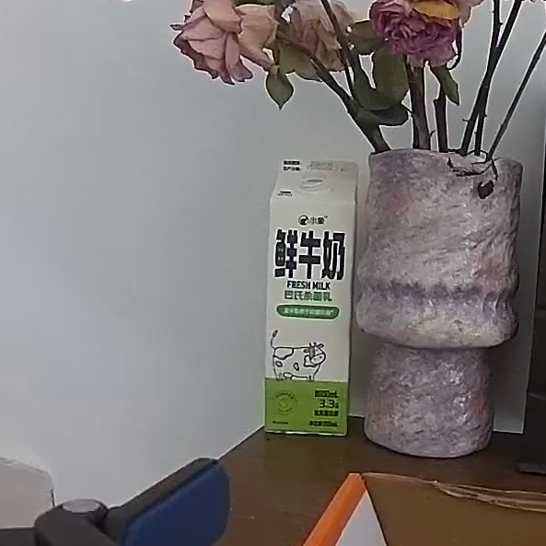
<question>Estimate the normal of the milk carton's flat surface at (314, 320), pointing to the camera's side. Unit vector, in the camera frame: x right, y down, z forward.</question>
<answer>[-0.17, 0.07, -0.98]</answer>
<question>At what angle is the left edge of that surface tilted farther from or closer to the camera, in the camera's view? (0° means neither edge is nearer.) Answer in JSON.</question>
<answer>{"direction": "farther", "degrees": 6}</answer>
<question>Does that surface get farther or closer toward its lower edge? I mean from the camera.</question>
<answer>farther</answer>
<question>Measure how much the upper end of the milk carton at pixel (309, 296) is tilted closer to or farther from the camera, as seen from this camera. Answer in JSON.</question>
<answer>{"direction": "closer", "degrees": 6}</answer>
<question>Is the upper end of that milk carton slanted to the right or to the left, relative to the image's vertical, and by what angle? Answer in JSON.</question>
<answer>{"direction": "right", "degrees": 2}</answer>
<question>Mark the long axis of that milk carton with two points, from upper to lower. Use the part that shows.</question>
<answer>(317, 159) and (305, 433)</answer>
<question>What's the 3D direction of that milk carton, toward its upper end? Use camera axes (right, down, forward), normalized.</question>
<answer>[0.04, -1.00, -0.08]</answer>
